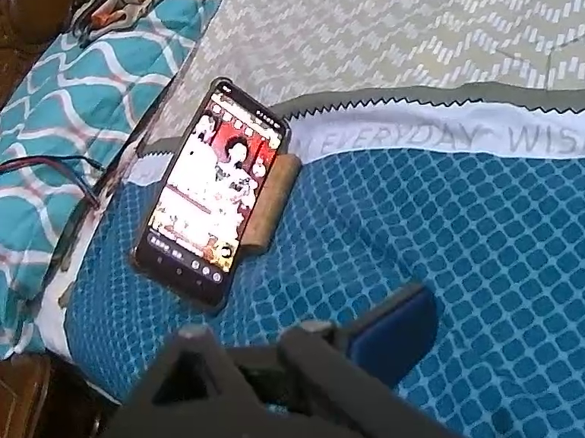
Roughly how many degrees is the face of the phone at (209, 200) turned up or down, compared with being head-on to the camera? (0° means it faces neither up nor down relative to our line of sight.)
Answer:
Up by 15 degrees.
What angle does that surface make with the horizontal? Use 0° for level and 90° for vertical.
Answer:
68 degrees.
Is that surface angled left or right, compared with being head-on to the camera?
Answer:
Right.
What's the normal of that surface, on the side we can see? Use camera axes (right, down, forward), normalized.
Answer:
[0.41, -0.23, -0.88]
